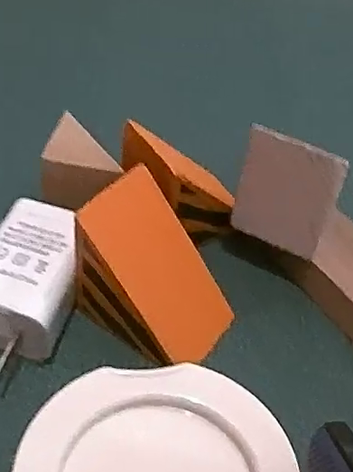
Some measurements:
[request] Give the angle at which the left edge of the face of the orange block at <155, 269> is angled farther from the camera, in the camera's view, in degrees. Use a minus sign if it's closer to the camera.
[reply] -39
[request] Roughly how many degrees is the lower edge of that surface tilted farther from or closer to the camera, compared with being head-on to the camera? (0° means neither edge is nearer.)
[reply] closer by 5°
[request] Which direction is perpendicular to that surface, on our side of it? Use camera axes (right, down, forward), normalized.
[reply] (0.65, -0.11, -0.75)
